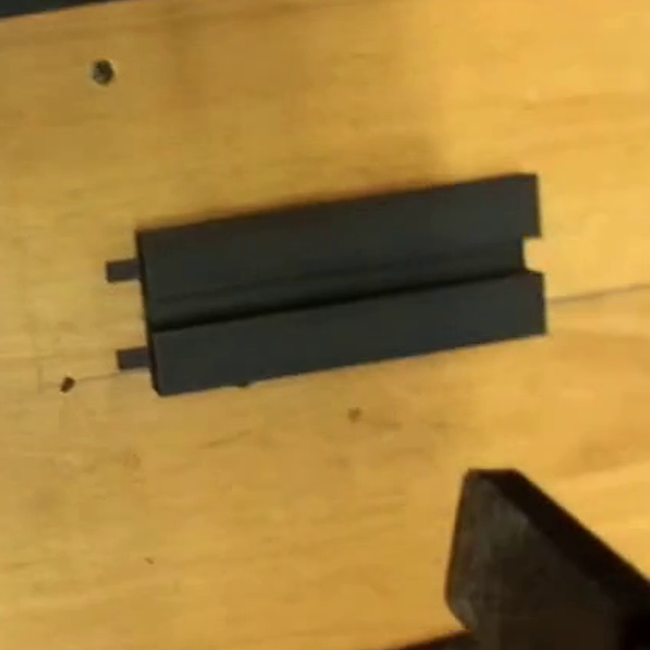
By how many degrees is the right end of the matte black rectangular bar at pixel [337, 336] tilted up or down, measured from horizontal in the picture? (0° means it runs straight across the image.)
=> 10 degrees up.
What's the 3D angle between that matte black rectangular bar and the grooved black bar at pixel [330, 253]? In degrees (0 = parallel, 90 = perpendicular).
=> 1 degree.
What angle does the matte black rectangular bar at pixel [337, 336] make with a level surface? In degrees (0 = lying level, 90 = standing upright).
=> 1 degree.
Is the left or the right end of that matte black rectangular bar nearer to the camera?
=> The left end.
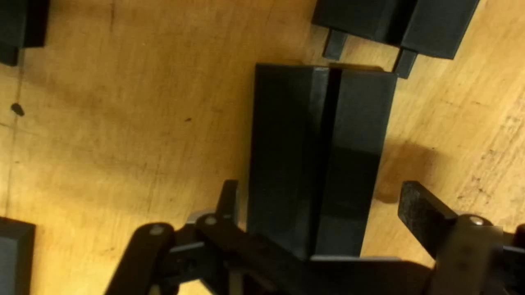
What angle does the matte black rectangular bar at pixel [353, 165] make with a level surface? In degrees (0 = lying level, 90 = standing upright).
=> 1 degree.
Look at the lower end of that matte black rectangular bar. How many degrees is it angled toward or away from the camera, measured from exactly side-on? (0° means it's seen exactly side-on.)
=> 21 degrees away from the camera.
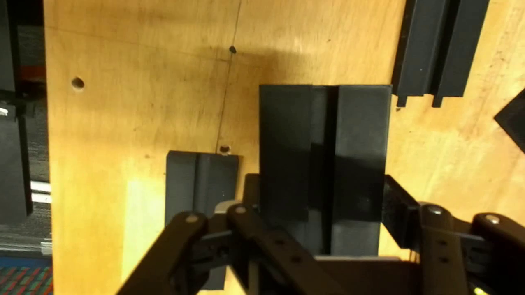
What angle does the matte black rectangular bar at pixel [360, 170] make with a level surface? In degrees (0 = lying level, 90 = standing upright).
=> 10 degrees.
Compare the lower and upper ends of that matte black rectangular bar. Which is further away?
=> The lower end.
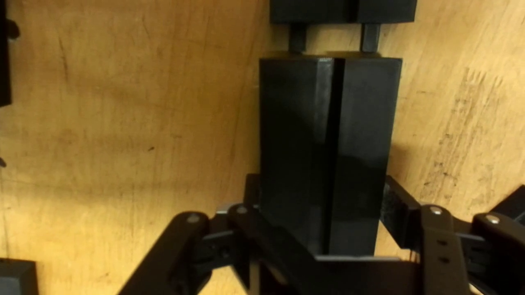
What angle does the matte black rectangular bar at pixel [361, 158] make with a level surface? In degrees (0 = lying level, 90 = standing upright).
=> 1 degree.
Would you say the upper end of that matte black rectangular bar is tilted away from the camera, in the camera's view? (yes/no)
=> No.
